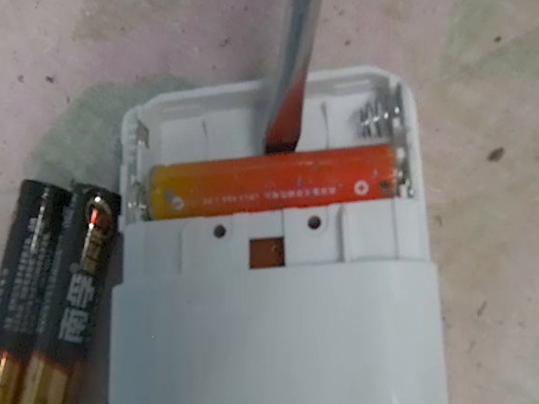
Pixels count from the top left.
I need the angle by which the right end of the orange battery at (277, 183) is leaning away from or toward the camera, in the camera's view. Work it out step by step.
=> Ends: right (405, 170); left (148, 196)
Axis, left to right (right, down, forward): x=0.99, y=-0.09, z=-0.08
Result: toward the camera by 4 degrees
